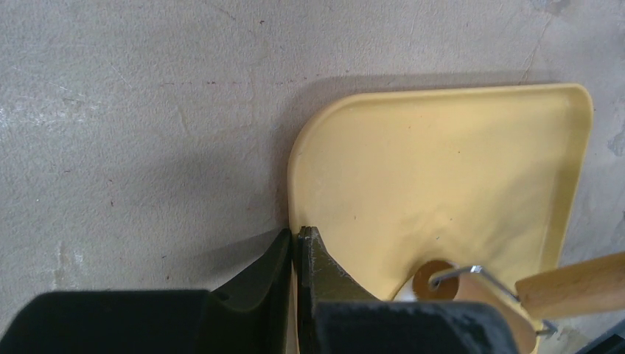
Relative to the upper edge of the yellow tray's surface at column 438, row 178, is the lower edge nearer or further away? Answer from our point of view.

Further away

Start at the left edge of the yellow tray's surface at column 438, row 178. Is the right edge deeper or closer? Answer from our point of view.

Deeper

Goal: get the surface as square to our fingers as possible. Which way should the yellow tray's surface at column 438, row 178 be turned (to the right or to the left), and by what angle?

Turn it 28° to the left

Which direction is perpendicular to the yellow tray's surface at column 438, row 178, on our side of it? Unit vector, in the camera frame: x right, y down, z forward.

x=0.41, y=0.27, z=-0.87

